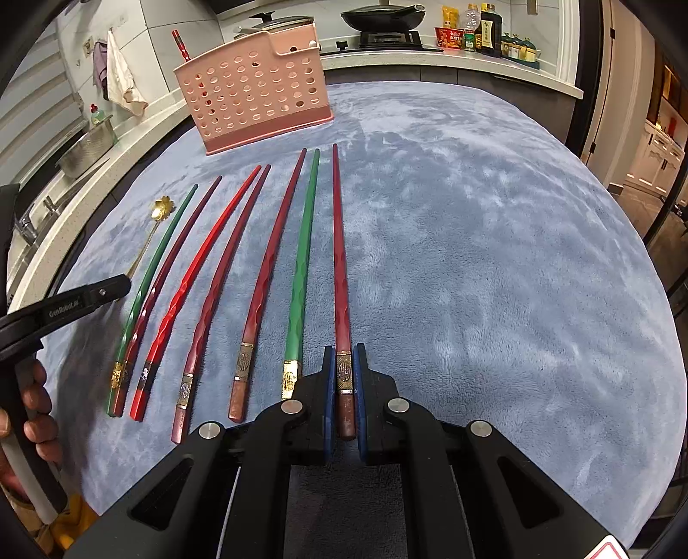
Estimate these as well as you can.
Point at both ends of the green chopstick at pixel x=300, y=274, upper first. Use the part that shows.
x=317, y=149 and x=291, y=401
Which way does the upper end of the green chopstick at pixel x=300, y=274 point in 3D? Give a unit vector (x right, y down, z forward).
(-0.01, -0.81, 0.59)
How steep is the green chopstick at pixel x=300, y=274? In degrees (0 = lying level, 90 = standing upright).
0 degrees
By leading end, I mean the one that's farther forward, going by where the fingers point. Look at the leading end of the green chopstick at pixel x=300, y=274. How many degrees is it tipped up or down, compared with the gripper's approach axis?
41 degrees up
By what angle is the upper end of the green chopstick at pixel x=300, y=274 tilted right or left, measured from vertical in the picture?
6 degrees right
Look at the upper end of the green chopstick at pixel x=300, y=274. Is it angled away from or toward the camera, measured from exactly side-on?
away from the camera
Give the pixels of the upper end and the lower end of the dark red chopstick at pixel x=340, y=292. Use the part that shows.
x=335, y=144 and x=347, y=440
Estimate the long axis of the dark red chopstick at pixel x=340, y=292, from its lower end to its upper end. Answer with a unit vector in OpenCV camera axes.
(-0.04, -0.79, 0.61)
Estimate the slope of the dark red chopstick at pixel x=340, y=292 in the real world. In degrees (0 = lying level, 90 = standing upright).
1 degree
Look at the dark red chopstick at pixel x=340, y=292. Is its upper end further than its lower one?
yes
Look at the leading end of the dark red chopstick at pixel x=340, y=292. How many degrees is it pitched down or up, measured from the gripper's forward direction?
40 degrees up
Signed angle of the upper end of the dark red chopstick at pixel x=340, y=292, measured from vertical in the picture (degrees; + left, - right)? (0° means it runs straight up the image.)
2
